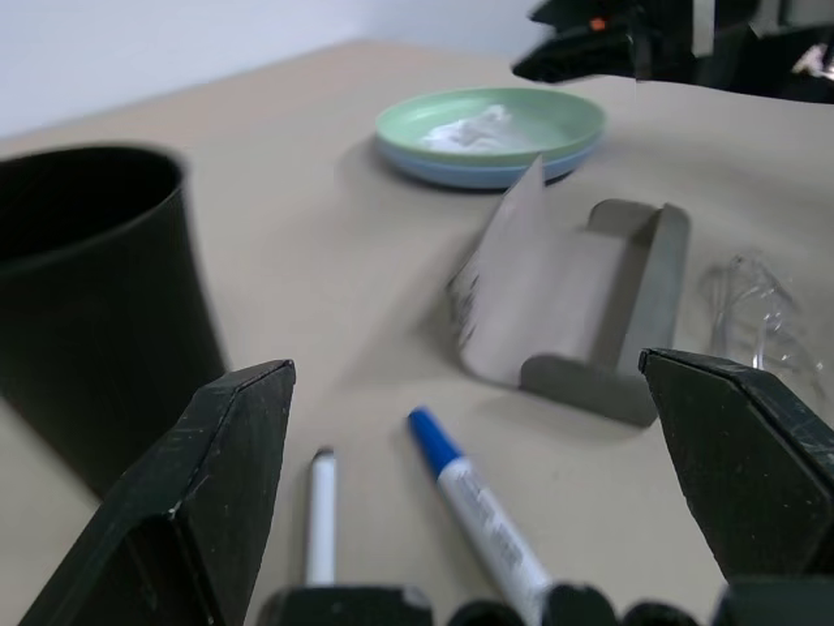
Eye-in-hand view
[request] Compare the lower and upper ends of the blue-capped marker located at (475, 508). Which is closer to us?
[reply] The lower end
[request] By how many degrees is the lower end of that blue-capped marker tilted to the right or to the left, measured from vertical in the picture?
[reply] To the right by 33 deg
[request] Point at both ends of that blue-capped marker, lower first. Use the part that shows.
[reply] (547, 620) and (413, 410)
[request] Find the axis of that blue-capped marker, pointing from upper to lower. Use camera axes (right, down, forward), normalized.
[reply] [0.46, 0.59, -0.66]
